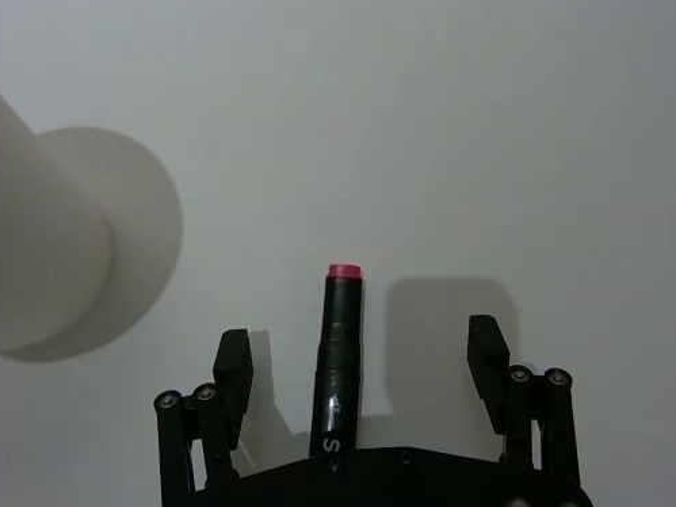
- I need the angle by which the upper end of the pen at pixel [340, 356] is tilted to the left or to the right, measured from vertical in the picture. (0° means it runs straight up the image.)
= Right by 4°.
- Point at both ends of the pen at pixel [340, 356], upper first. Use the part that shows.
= [345, 264] and [334, 457]
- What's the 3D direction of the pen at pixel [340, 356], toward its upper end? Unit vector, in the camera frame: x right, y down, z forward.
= [0.06, -0.97, 0.23]
